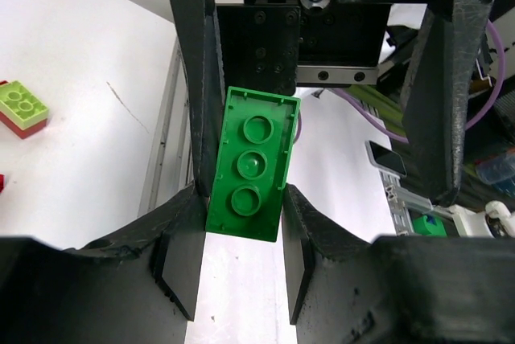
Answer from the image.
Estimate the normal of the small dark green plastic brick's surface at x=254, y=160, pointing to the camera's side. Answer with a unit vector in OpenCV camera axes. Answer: x=0.05, y=0.01, z=-1.00
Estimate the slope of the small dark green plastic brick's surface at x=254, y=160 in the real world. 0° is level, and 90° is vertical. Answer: 44°
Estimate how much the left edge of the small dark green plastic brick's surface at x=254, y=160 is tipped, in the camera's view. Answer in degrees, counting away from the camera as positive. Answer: -2
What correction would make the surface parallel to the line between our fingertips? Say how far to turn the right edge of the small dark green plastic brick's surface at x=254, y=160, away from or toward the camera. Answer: turn it toward the camera by 3°
